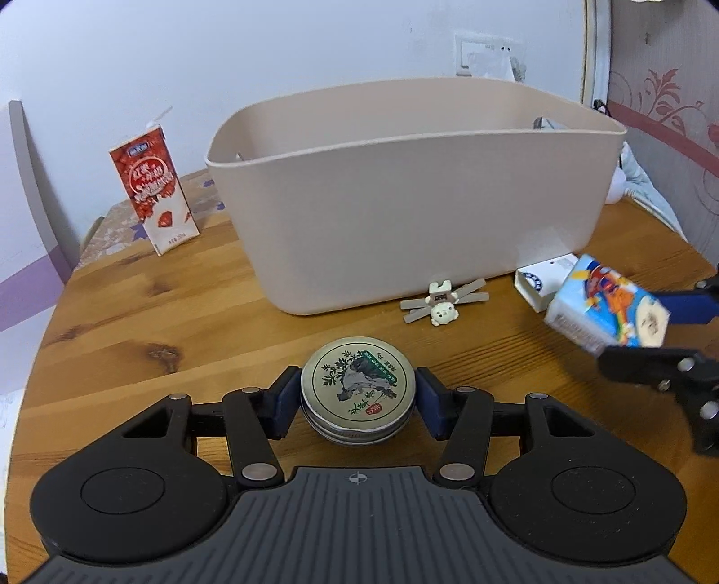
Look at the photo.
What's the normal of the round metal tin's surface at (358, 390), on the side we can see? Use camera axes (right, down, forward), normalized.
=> x=-0.05, y=-0.65, z=-0.76
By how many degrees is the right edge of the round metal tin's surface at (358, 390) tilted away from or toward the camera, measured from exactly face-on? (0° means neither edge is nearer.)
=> 4 degrees toward the camera
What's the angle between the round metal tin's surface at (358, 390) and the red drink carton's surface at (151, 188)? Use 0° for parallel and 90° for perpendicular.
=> 84 degrees
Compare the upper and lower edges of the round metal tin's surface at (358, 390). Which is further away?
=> the upper edge
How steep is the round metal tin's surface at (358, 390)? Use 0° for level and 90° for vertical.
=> 6 degrees
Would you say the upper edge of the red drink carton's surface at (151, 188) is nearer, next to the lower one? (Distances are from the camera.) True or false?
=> true
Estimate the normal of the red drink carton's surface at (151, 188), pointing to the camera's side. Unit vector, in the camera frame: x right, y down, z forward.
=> x=0.59, y=0.52, z=-0.62
